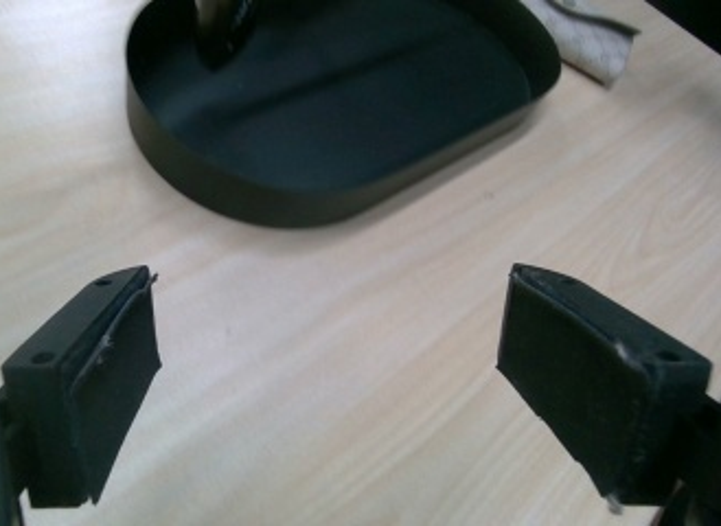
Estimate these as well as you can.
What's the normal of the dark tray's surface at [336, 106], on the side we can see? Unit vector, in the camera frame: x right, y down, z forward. x=0.38, y=-0.48, z=-0.79
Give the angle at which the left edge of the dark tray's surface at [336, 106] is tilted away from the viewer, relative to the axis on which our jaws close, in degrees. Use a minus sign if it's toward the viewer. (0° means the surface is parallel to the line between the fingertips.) -14
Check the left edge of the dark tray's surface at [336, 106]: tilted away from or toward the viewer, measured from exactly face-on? toward the viewer
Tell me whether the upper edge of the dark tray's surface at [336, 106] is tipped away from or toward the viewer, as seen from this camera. away from the viewer
